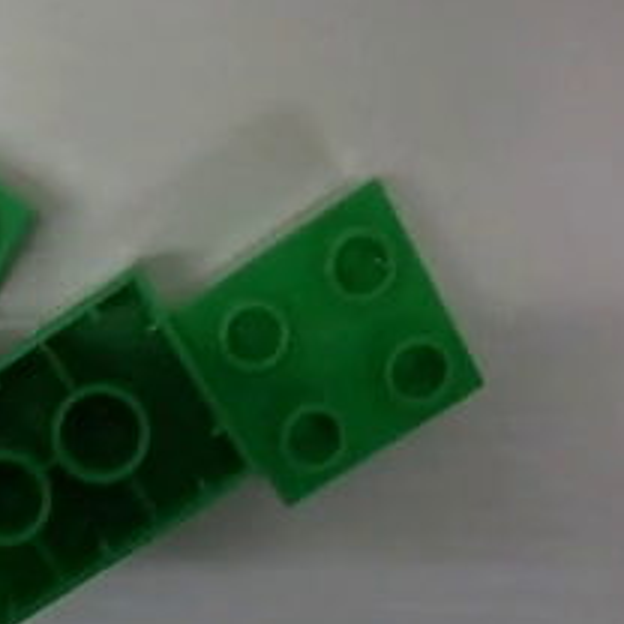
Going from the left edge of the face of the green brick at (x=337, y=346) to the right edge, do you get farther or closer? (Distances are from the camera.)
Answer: farther
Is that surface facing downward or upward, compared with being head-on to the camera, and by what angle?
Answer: downward by 5°
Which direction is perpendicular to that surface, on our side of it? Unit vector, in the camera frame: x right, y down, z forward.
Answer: x=0.18, y=0.06, z=-0.98
